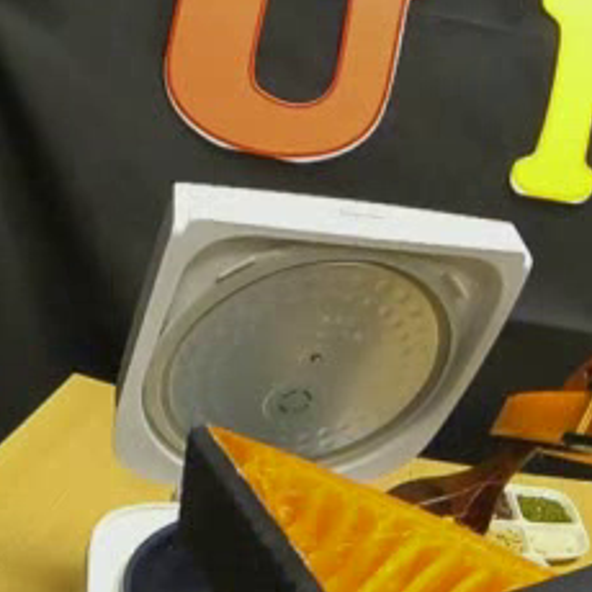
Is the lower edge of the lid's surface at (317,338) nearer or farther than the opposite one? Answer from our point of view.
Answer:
Farther.
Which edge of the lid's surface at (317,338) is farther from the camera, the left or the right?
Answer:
The right edge.
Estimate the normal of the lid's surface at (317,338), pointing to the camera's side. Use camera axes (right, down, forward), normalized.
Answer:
x=0.20, y=0.61, z=-0.77
